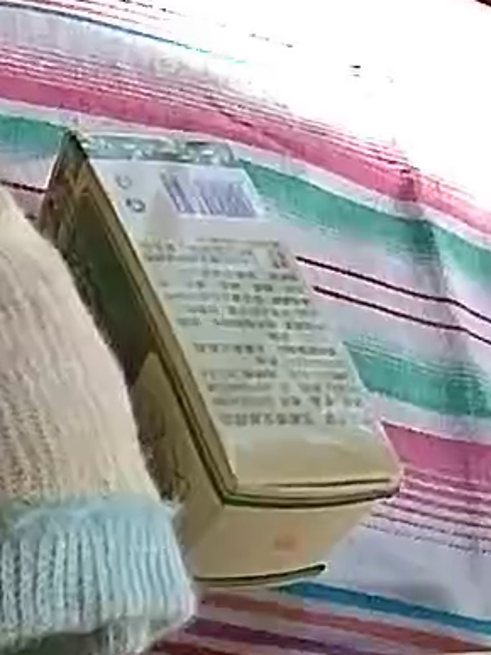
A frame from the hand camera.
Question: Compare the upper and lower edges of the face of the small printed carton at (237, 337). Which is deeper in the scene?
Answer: upper

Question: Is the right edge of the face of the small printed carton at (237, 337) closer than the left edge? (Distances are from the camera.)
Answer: no

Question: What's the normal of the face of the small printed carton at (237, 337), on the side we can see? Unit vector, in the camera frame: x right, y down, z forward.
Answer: x=0.38, y=-0.65, z=-0.66

